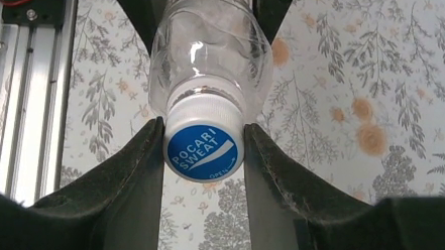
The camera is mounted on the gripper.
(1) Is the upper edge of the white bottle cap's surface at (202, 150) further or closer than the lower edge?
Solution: closer
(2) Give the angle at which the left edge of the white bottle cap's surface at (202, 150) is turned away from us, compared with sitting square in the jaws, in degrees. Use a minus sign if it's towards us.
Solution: 3
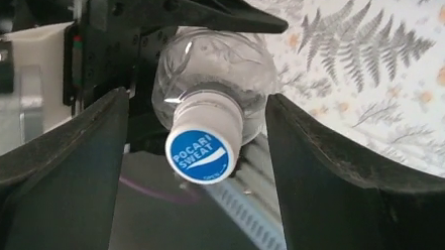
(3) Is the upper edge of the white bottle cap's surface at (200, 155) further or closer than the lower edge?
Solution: closer
